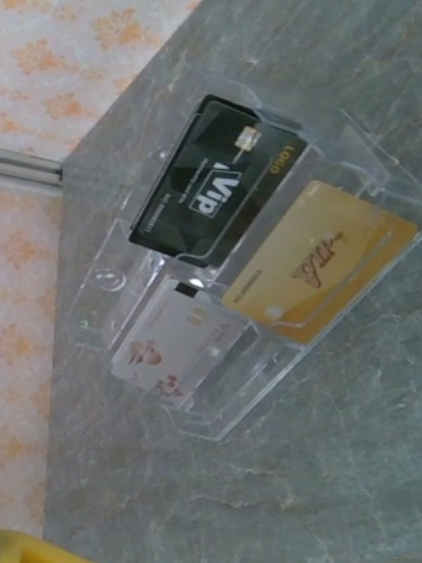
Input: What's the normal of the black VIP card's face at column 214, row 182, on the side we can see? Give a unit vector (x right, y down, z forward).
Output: x=-0.05, y=0.54, z=-0.84
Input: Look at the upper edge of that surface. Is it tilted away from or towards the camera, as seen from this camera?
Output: towards
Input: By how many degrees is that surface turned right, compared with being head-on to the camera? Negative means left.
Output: -2
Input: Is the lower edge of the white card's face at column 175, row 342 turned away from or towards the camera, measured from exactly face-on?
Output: away
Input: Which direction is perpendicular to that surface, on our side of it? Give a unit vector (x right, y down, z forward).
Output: x=-0.03, y=0.55, z=-0.83
